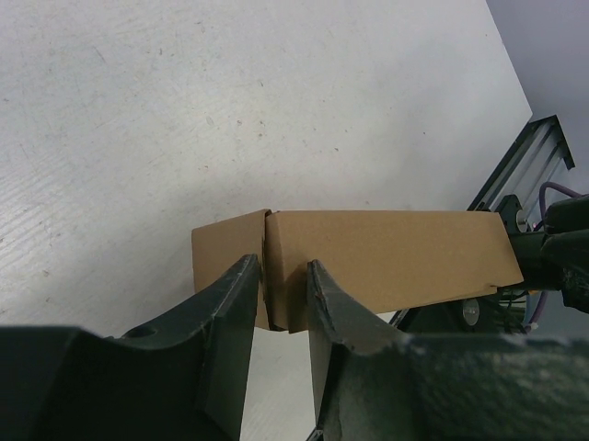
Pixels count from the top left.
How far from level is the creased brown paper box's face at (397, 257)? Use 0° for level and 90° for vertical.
10°
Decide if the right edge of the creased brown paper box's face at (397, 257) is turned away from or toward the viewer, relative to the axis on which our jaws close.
away from the viewer
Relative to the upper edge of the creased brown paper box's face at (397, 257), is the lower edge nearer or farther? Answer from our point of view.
nearer
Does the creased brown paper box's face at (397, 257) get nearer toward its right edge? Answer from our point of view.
no
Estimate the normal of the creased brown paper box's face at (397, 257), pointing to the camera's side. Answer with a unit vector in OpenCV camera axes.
(0.51, -0.28, -0.81)
